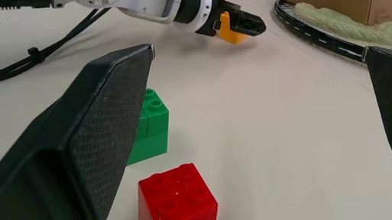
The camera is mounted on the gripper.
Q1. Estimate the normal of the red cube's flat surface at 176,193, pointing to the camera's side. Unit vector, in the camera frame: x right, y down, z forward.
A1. [0.06, -0.80, -0.60]

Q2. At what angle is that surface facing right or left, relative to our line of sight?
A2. right by 1 degree

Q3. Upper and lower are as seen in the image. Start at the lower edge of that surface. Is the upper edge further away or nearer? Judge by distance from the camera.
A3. further away

